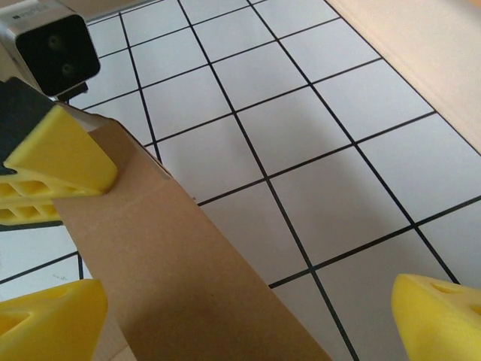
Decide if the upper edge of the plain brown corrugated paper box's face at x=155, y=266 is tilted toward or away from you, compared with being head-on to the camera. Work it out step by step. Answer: Normal (right, down, forward): (-0.04, -0.56, -0.82)
Result: Away from me
